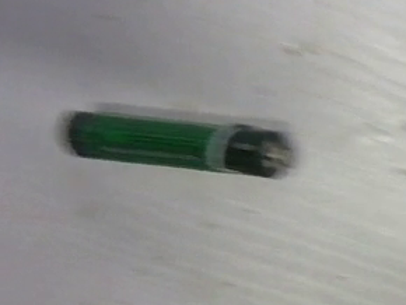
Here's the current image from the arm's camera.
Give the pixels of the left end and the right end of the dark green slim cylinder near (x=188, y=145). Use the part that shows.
(x=66, y=131) and (x=290, y=156)
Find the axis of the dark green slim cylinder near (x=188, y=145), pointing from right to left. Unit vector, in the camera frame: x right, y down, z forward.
[-0.83, -0.06, 0.55]
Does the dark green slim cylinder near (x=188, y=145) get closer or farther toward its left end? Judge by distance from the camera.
farther
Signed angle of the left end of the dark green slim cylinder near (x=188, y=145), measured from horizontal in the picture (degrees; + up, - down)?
6
